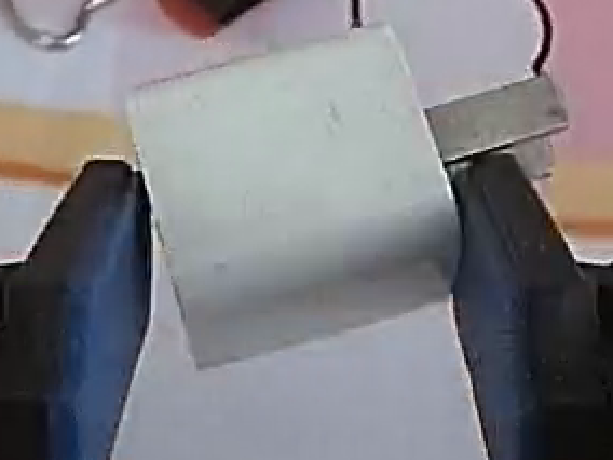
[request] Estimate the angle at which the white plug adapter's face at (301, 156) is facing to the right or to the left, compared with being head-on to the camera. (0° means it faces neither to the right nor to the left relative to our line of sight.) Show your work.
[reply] Normal (right, down, forward): [-0.03, -0.40, -0.92]
Result: Left by 2°
